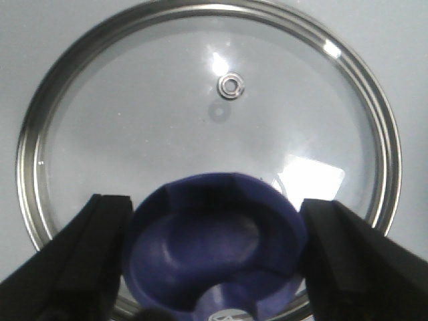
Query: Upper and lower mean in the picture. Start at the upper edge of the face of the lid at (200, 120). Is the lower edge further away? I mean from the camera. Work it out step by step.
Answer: Normal (right, down, forward): x=0.04, y=0.33, z=-0.94
Result: Yes.
